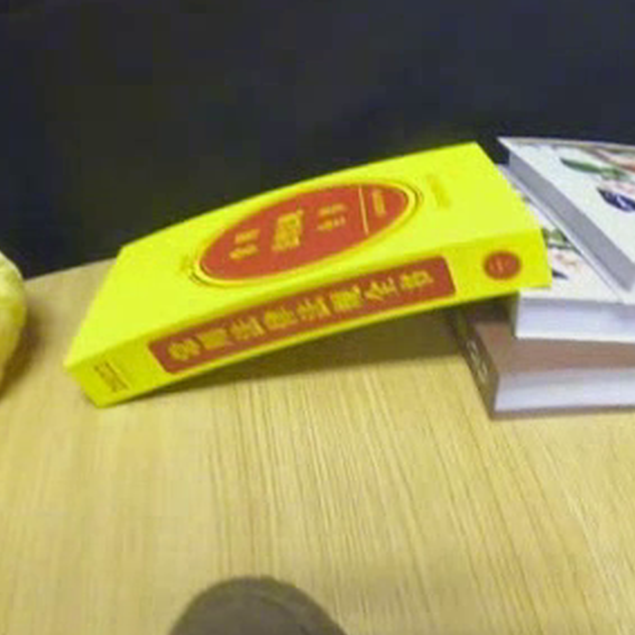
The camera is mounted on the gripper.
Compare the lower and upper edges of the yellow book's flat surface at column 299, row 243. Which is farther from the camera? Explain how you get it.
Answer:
Normal (right, down, forward): x=-0.38, y=-0.78, z=-0.49
Result: the upper edge
